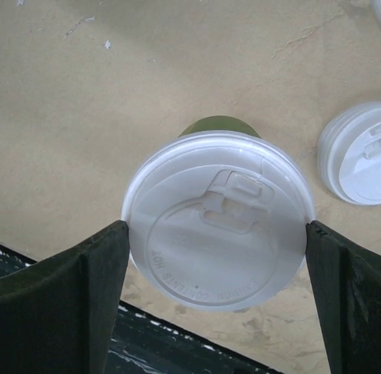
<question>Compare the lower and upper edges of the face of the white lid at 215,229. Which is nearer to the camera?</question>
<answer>Upper.</answer>
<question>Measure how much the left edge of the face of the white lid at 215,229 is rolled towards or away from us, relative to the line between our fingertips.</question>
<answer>Away by 3°.</answer>
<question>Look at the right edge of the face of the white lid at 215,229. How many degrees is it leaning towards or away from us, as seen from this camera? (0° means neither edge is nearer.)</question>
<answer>Towards by 4°.</answer>
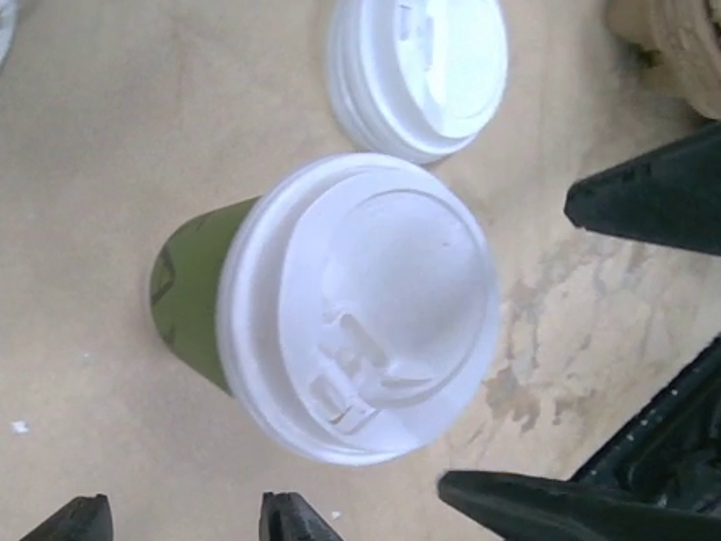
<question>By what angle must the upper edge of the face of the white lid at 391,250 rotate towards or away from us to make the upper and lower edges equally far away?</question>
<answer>0°.</answer>
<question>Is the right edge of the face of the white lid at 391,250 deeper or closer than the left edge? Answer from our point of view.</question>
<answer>Deeper.</answer>
